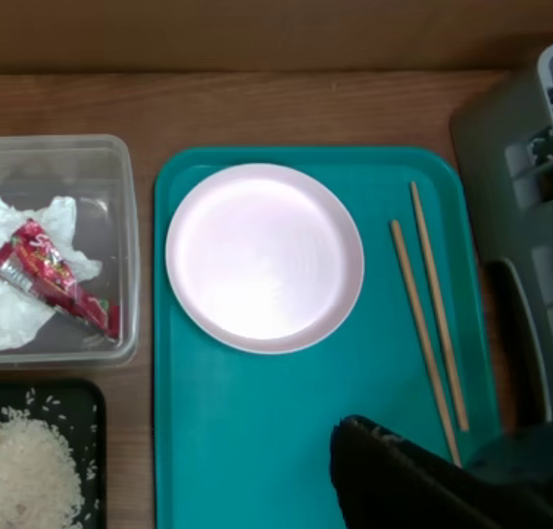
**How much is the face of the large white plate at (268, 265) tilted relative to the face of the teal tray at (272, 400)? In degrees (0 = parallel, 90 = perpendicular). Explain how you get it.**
Normal (right, down, forward): (0.29, -0.22, -0.93)
Other normal: (0.30, -0.21, -0.93)
Result: 1°

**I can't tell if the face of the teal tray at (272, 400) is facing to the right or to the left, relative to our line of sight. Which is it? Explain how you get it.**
Normal (right, down, forward): (0.30, -0.21, -0.93)
Result: right

